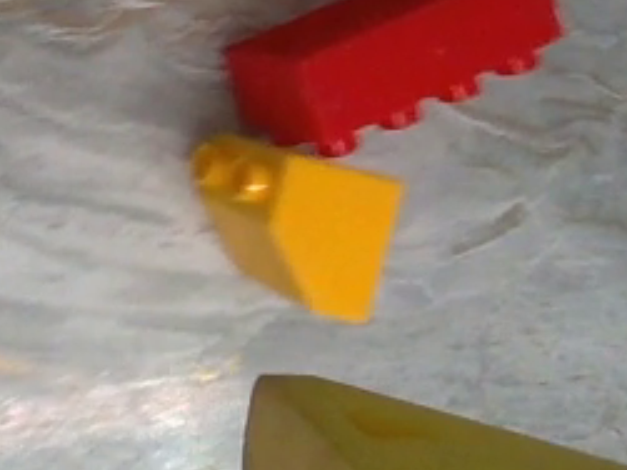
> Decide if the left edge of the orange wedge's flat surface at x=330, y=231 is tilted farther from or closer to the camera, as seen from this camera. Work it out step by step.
Normal (right, down, forward): [0.53, 0.25, -0.81]
Result: closer
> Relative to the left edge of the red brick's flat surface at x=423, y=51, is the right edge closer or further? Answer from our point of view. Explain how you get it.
Normal (right, down, forward): [0.56, 0.28, -0.78]
Result: further
